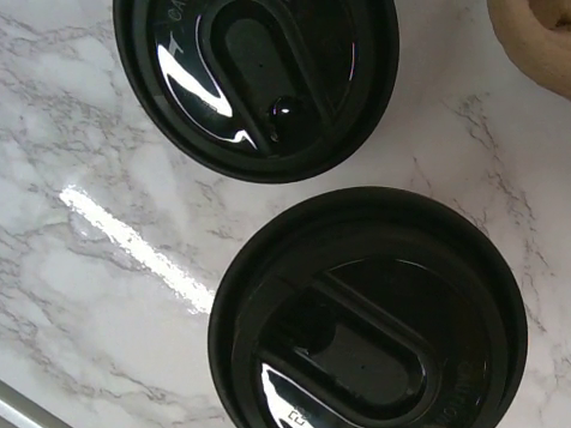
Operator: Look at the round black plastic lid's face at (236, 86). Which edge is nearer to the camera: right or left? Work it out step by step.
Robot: Normal (right, down, forward): [-0.13, 0.37, -0.92]
Result: Right
